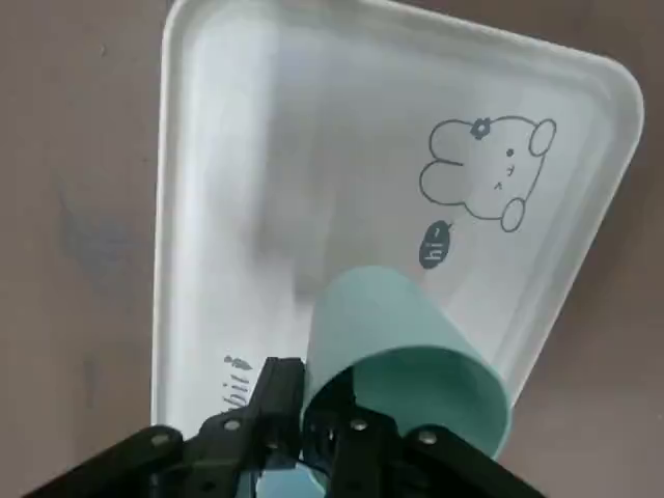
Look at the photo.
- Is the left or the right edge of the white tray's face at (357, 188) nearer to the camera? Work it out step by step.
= Normal (right, down, forward): [0.09, 0.39, -0.92]
Result: The left edge.
